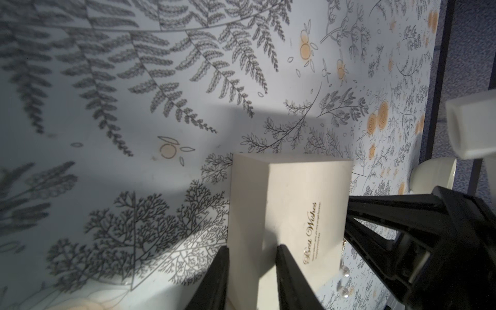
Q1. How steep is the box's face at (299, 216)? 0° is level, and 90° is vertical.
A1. 1°.

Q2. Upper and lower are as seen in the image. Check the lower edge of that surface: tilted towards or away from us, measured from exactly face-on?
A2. Away.

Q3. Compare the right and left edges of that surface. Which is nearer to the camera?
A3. Left.

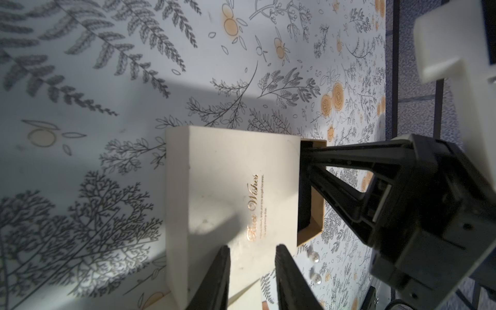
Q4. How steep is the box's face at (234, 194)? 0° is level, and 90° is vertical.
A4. 1°.

